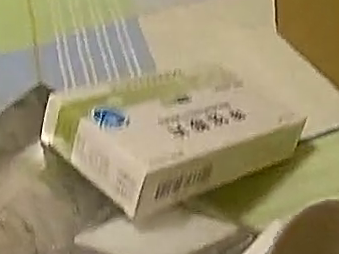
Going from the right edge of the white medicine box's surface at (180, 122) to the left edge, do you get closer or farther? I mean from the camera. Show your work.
Normal (right, down, forward): x=0.24, y=-0.84, z=-0.48
Result: Closer
